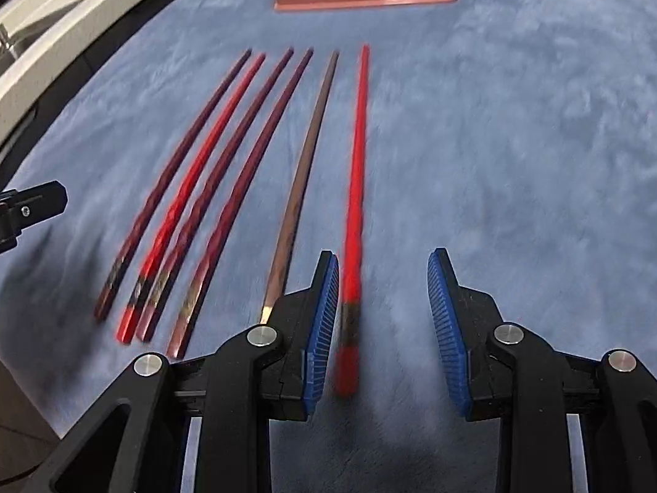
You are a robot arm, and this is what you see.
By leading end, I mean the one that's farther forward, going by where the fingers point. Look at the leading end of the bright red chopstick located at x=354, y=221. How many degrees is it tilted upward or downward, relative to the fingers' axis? 35 degrees up
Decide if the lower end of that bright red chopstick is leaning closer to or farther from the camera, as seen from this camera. Closer
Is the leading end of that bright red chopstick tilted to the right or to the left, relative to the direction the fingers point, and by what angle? 1 degree right
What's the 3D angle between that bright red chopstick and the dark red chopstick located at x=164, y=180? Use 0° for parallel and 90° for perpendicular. 10 degrees
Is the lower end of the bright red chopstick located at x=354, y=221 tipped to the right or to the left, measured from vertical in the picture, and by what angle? 3 degrees left
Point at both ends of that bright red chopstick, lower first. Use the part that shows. x=346, y=397 and x=366, y=44
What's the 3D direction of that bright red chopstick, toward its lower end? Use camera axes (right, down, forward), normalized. x=-0.09, y=0.88, z=-0.47
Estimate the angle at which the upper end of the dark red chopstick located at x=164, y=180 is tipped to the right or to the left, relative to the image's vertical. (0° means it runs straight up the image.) 29 degrees right
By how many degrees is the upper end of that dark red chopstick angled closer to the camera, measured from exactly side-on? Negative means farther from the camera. -27
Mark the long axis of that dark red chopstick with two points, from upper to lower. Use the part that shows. x=250, y=49 and x=98, y=319
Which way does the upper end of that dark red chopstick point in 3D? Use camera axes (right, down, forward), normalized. x=0.26, y=-0.88, z=0.41
